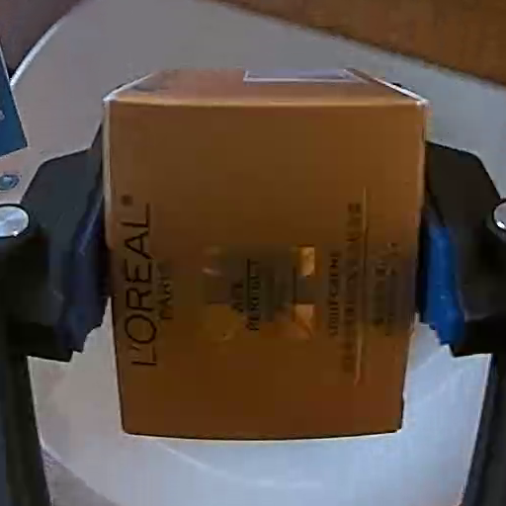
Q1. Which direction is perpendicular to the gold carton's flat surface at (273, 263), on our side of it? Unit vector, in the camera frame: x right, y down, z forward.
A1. (0.00, 0.29, -0.96)

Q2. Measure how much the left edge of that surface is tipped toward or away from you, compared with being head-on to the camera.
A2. Toward me by 2°

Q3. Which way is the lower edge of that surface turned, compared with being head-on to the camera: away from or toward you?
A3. Away from me

